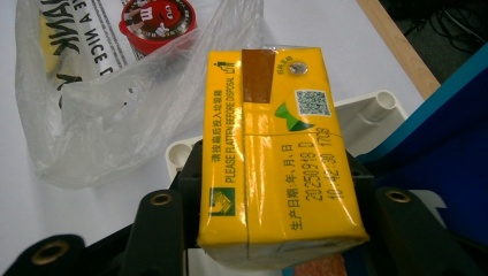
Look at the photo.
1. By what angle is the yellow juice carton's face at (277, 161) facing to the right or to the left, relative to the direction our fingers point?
To the left by 3°.
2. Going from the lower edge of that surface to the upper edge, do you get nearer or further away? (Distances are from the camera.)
Further away.
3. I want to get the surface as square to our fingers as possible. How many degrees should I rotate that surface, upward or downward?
Turn it downward by 42°.
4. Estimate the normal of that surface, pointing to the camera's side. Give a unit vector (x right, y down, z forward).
[-0.03, -0.42, -0.91]
